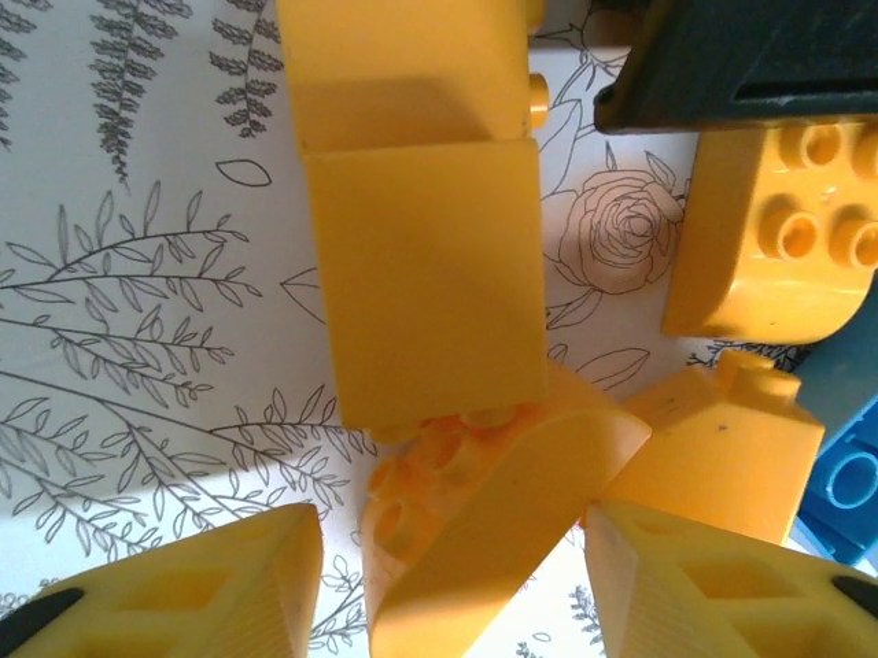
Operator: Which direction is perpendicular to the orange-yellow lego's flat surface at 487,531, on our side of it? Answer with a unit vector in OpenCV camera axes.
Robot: [0.15, 0.29, -0.95]
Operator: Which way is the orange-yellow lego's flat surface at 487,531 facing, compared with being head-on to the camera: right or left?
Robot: Right
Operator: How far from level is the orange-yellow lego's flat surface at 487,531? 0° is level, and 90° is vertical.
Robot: 4 degrees
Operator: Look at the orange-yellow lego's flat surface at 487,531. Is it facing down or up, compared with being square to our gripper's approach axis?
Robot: Up
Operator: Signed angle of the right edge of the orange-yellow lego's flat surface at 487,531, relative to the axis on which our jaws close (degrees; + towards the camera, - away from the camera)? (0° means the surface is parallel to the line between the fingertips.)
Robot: -9
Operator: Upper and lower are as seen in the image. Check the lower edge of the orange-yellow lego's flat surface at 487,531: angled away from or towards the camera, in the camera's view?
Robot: Away
